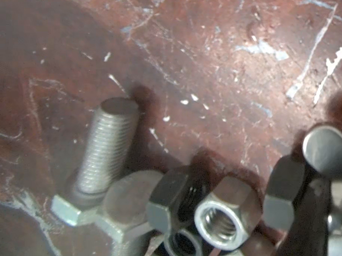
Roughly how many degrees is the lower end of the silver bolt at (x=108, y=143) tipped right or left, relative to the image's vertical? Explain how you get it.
Ends: lower (x=92, y=194); upper (x=122, y=97)
Result: Left by 17 degrees
